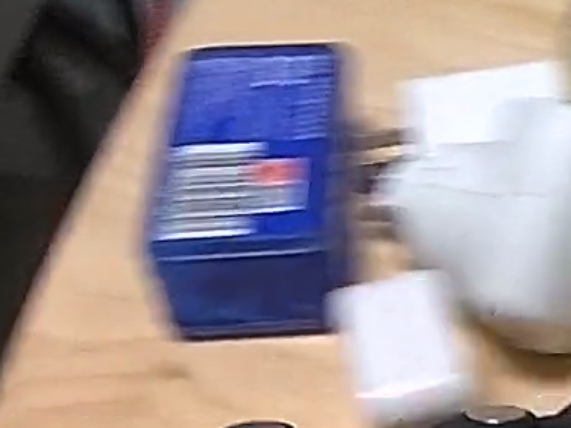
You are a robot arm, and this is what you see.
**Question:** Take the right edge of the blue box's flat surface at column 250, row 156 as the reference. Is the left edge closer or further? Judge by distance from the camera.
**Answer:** further

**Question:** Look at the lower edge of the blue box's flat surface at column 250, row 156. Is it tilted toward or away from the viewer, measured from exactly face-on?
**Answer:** toward

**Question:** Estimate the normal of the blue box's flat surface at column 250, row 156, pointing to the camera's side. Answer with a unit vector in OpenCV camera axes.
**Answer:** [-0.17, -0.67, -0.72]

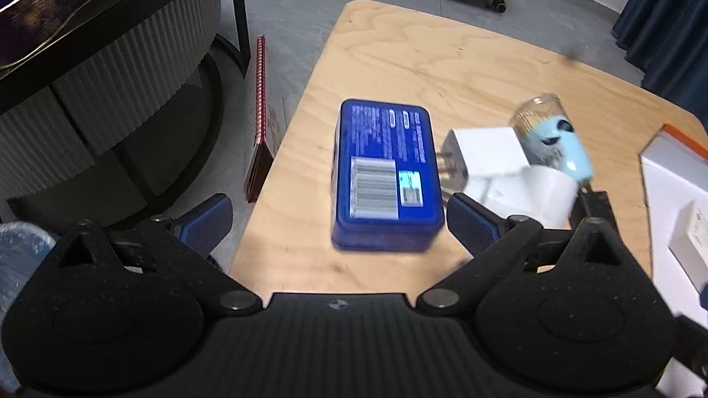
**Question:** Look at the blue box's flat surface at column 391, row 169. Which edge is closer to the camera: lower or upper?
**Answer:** lower

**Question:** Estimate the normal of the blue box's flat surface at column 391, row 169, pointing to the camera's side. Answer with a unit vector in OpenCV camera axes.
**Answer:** [0.13, -0.43, -0.89]

